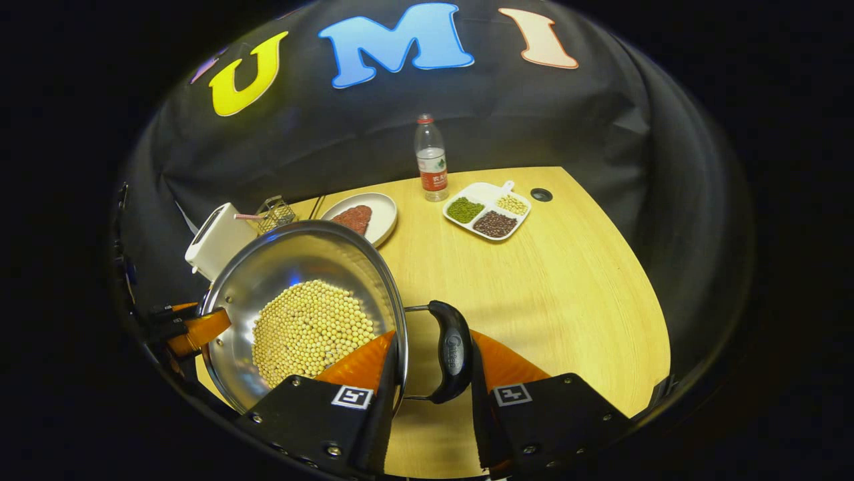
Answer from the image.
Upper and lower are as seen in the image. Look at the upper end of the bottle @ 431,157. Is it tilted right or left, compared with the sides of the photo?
Left
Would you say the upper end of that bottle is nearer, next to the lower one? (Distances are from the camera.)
Yes
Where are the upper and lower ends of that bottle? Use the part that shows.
424,113 and 437,201
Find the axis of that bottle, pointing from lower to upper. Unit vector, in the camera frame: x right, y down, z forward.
[-0.13, -0.77, -0.62]
